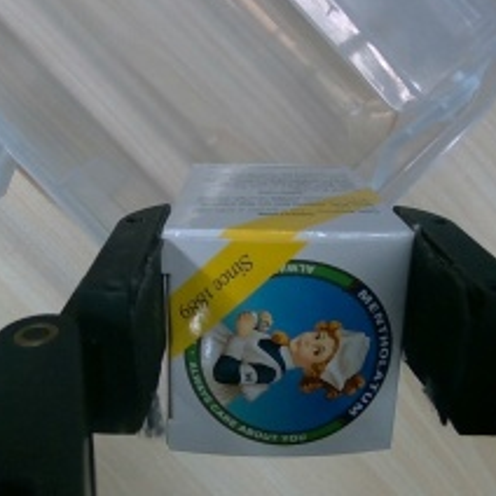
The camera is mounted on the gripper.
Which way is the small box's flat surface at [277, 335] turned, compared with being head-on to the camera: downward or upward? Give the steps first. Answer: Normal (right, down, forward): (0.01, 0.24, -0.97)
Result: Downward
